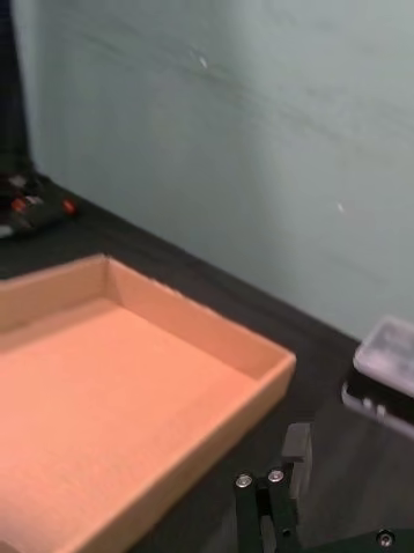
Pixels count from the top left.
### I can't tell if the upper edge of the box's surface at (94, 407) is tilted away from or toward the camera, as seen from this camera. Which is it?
Away.

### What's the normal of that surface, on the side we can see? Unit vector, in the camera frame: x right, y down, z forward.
[0.17, -0.86, -0.48]

